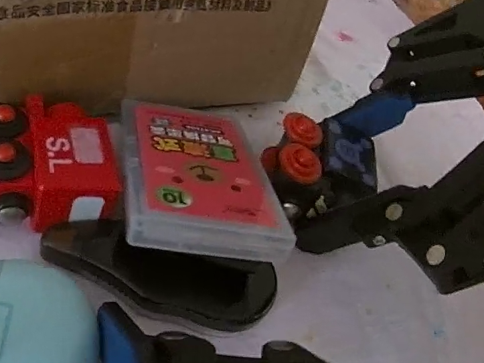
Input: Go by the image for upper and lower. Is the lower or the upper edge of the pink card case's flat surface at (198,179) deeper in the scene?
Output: The upper edge.
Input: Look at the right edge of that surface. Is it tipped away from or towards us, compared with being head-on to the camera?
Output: Away from us.
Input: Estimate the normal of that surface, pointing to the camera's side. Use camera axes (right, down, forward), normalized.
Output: (0.30, -0.83, -0.48)
